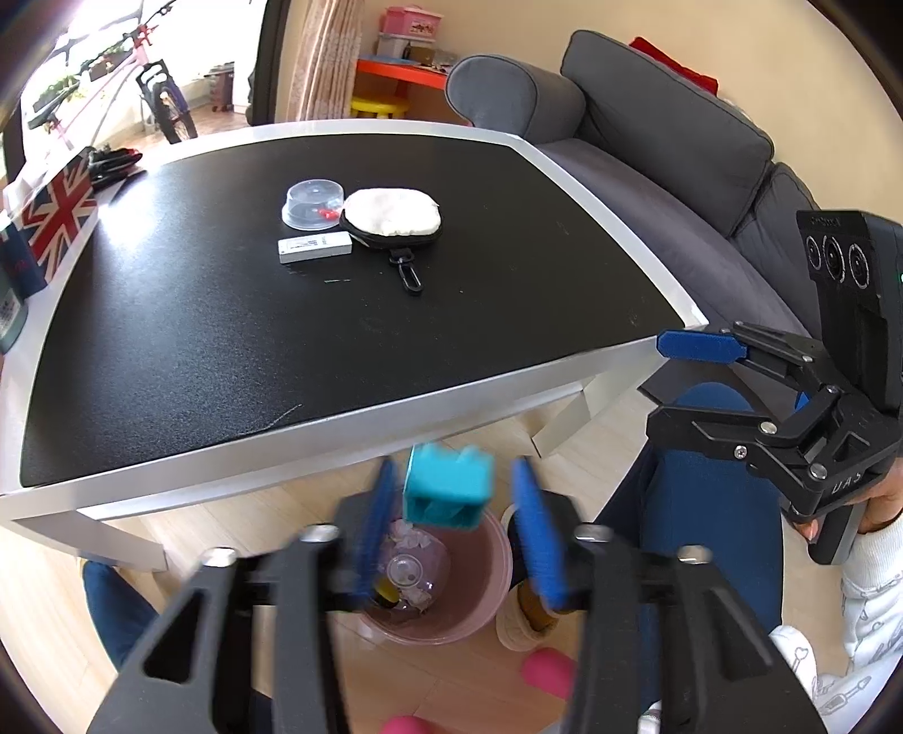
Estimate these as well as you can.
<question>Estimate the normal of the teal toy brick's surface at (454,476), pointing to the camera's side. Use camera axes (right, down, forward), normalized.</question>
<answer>(0.10, -0.57, -0.82)</answer>
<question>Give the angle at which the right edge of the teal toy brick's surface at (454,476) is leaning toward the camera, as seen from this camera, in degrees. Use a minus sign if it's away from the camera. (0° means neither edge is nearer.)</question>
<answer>-6</answer>
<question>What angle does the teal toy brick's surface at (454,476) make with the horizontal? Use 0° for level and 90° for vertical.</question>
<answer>10°</answer>
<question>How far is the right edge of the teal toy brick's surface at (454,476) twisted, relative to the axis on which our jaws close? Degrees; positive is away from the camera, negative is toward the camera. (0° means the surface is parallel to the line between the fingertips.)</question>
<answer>5</answer>
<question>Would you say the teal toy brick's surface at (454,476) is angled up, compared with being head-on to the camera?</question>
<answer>yes</answer>
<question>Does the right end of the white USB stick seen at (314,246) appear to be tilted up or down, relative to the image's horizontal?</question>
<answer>up</answer>
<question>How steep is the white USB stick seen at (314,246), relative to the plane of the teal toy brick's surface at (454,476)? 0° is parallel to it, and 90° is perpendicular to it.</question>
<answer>8°</answer>
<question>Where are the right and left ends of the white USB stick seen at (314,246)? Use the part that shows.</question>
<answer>(351,241) and (278,253)</answer>
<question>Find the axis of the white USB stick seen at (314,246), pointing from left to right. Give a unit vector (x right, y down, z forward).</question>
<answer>(0.89, -0.20, 0.42)</answer>
